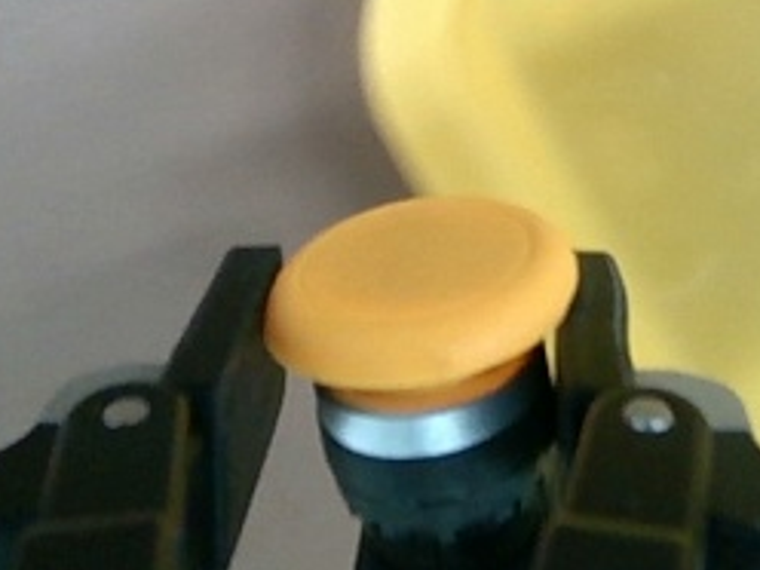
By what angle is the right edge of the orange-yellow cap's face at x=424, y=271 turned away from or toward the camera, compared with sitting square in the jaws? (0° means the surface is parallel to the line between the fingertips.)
Toward by 4 degrees

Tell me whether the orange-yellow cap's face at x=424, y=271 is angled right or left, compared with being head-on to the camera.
Left

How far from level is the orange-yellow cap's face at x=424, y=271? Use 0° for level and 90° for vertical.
81 degrees

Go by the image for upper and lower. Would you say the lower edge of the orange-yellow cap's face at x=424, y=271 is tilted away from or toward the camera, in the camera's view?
Toward

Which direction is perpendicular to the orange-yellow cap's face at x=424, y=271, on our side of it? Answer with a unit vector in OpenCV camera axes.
[-0.12, -0.83, -0.55]

